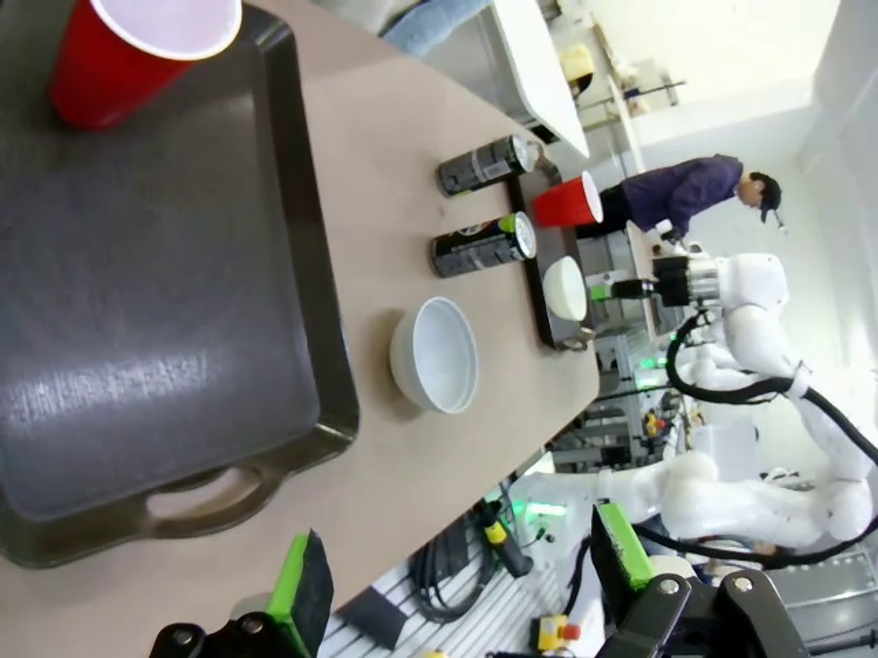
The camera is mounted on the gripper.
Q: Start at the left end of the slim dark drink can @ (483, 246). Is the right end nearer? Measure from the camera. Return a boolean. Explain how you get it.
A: Ends: right (534, 234); left (432, 259)
Axis, left to right (right, down, forward): [0.84, -0.14, -0.52]
Result: true
